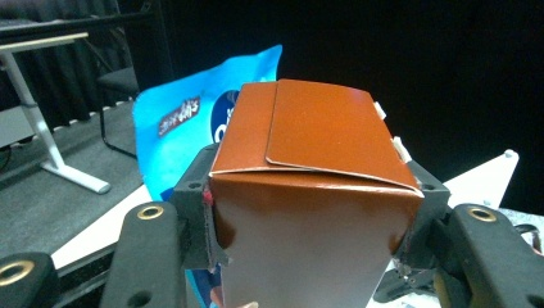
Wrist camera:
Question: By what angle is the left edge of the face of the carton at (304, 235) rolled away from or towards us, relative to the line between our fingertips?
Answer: Away by 2°.

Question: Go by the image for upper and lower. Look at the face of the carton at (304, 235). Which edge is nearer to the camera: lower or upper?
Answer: Upper.

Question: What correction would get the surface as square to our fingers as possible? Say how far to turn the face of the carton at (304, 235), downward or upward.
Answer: Turn it up by 14°.

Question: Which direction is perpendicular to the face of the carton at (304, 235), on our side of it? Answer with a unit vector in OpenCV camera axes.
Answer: (-0.04, 0.53, -0.84)

